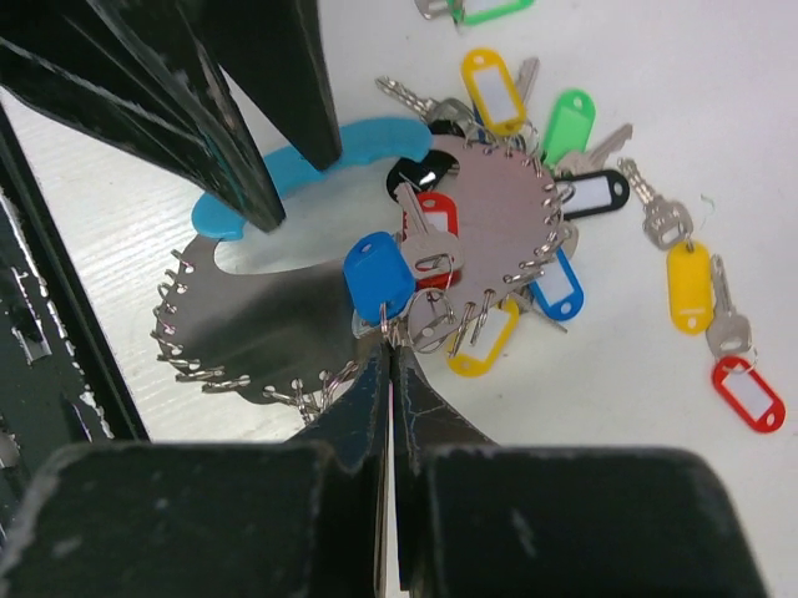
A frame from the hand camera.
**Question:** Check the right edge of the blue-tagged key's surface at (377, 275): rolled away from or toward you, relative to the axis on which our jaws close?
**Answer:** toward me

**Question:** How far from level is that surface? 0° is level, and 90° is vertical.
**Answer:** 44 degrees

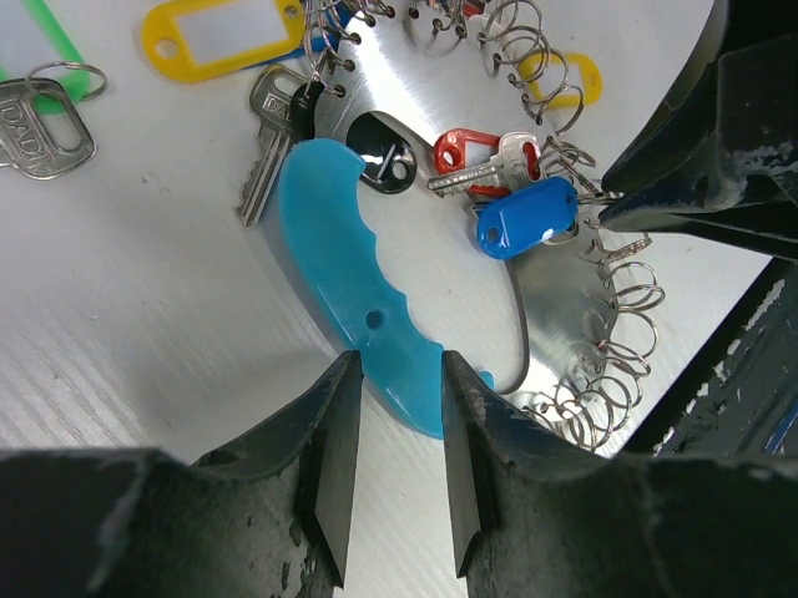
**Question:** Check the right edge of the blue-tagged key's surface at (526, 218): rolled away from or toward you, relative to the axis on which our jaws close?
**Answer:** away from me

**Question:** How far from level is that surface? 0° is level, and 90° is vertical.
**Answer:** 7 degrees

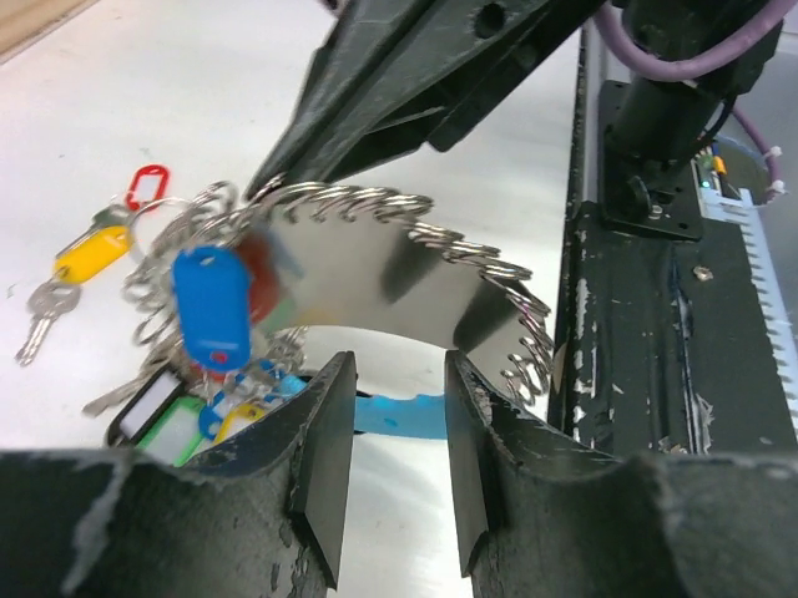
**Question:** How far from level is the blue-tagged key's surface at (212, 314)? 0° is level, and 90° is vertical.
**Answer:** 72 degrees

